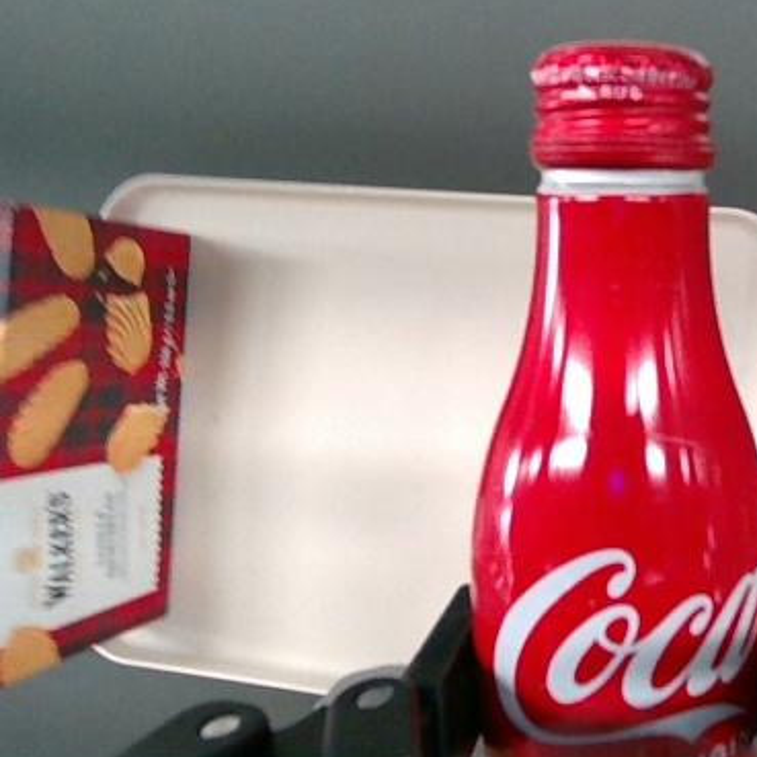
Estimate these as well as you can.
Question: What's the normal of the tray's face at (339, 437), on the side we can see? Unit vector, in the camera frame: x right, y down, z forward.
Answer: [-0.46, 0.01, -0.89]

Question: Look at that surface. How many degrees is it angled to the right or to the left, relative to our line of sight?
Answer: To the left by 30°.

